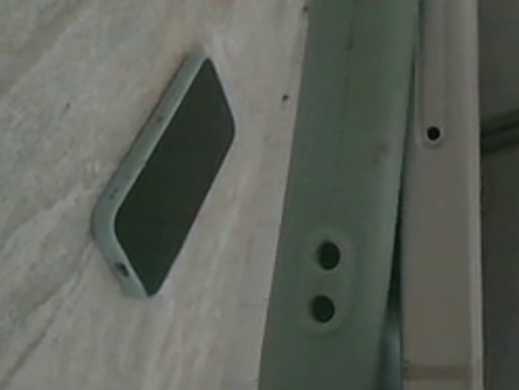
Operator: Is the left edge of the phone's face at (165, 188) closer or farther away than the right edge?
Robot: Closer.
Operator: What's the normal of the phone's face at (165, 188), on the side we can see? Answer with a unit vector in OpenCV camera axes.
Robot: (0.93, 0.07, -0.36)
